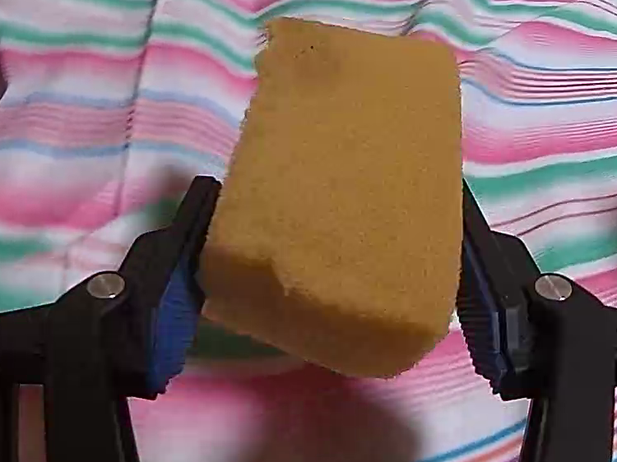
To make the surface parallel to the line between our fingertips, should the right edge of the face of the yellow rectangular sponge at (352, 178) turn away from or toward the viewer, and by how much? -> turn it 3 deg toward the viewer
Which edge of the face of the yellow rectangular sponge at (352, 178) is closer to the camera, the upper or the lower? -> lower
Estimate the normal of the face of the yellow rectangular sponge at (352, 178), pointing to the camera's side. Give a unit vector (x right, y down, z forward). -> (0.05, -0.50, -0.86)
